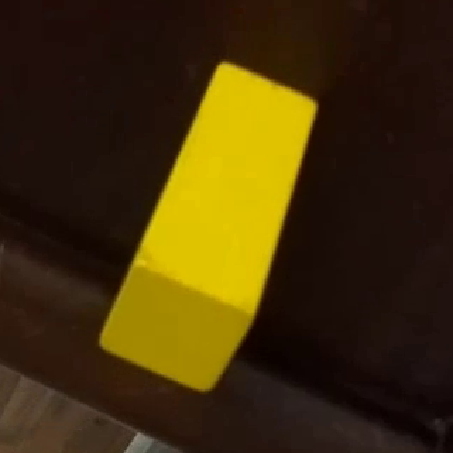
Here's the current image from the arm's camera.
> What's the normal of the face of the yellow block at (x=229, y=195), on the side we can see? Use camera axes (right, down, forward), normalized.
[0.35, -0.72, -0.60]
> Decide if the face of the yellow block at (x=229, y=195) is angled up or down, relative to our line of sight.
Up
